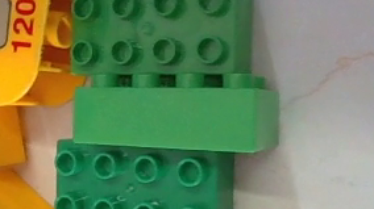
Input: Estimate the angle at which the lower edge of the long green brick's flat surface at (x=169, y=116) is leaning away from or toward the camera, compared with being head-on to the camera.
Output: 0 degrees.
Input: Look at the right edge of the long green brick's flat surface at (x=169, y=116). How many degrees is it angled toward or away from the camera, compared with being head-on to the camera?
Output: 25 degrees toward the camera.
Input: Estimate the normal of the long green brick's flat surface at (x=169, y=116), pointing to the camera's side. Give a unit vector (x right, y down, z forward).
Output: [-0.39, -0.02, -0.92]
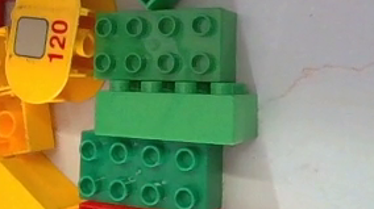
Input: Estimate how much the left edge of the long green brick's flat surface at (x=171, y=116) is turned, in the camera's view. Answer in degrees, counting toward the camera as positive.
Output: -26
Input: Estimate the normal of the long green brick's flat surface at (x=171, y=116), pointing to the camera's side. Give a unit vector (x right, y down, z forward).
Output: [-0.42, 0.02, -0.91]
